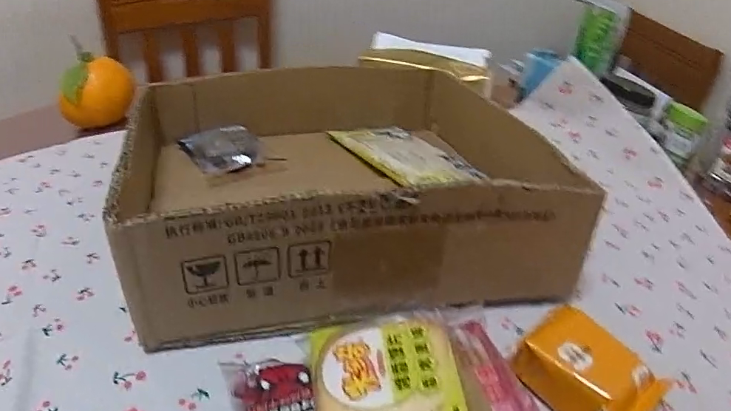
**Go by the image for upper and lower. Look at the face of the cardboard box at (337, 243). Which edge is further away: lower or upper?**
Lower.

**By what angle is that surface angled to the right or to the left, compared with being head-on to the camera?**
17° right.

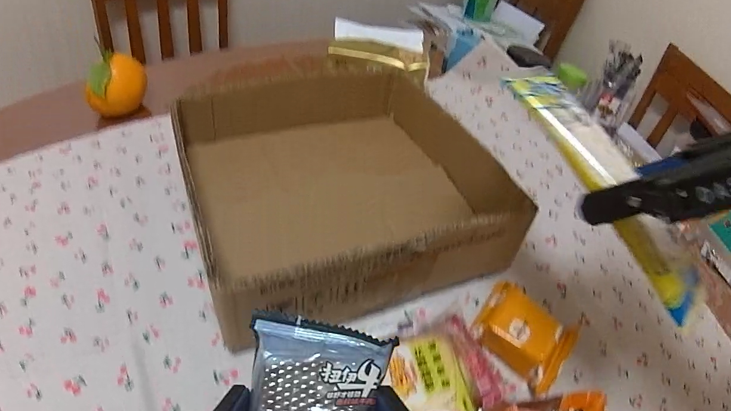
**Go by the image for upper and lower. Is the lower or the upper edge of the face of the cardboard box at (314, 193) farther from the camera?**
Upper.

